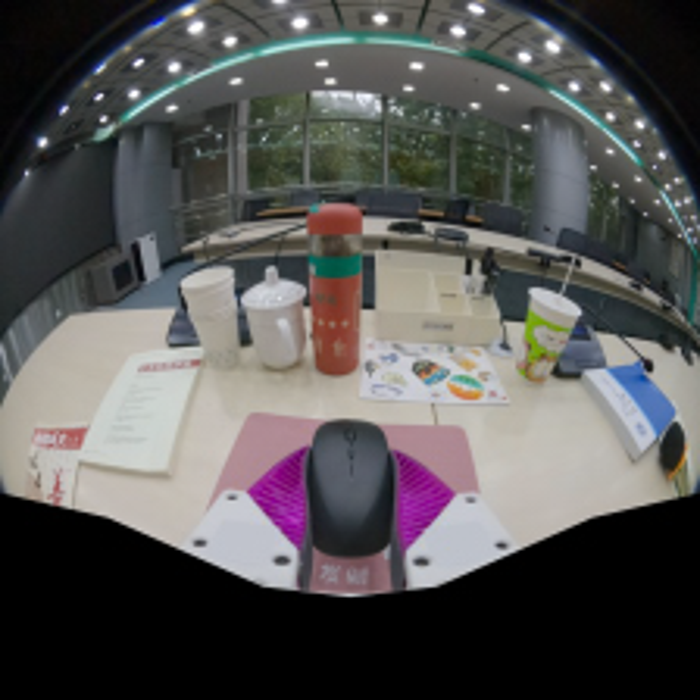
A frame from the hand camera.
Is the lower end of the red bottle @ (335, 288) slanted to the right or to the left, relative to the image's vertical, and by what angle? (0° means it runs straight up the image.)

1° left

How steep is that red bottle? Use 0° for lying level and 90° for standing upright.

85°

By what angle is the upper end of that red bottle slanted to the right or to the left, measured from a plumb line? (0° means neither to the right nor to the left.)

2° right

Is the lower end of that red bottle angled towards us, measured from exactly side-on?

no

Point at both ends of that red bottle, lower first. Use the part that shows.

(334, 373) and (337, 204)

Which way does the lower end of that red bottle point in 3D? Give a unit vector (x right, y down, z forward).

[-0.03, 0.87, 0.49]

